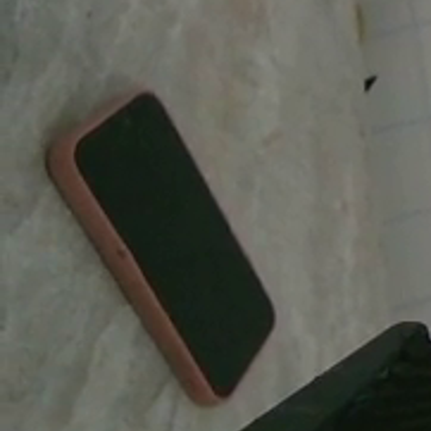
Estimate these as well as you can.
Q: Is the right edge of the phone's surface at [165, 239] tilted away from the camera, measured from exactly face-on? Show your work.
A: Normal (right, down, forward): (0.81, -0.21, -0.55)
Result: Yes.
